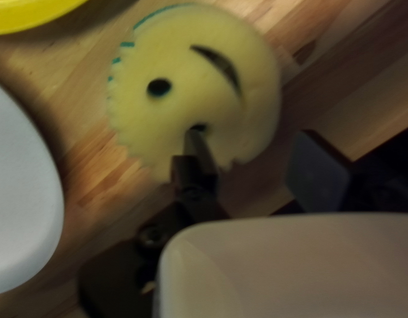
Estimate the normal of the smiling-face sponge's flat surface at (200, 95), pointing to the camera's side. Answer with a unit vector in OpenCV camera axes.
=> [0.15, 0.49, -0.86]
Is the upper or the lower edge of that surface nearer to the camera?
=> The upper edge
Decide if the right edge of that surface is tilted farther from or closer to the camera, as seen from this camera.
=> Farther
